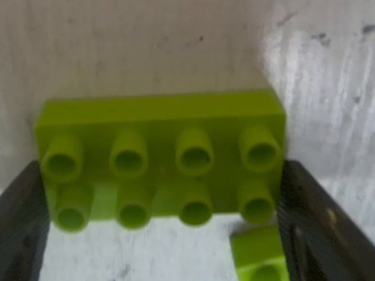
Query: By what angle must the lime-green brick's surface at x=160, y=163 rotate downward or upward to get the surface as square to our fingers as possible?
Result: turn it downward by 13 degrees
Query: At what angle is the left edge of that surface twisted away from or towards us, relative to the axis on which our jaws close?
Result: towards us by 1 degree
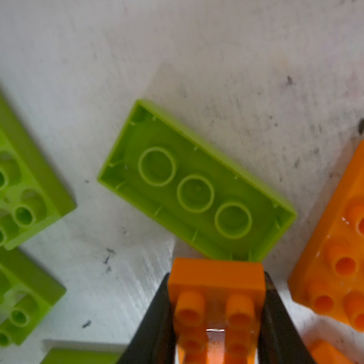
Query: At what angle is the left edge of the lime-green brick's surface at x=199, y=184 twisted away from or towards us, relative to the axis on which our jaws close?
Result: away from us by 6 degrees
